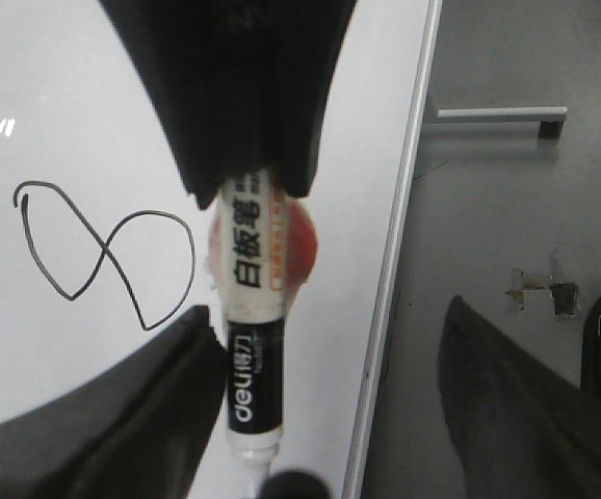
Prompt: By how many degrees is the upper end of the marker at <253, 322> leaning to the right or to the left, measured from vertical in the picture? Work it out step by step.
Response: Ends: upper <252, 168>; lower <254, 496>
Result: 0°

